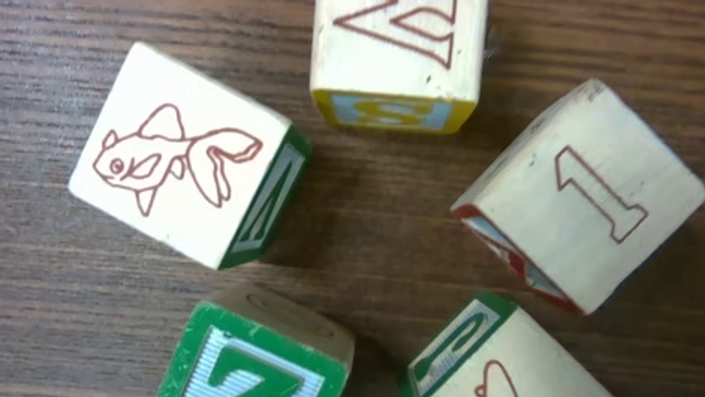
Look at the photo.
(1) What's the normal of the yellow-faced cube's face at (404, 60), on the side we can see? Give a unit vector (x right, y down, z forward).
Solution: [-0.06, -0.08, -1.00]
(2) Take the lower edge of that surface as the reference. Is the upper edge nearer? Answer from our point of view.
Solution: No
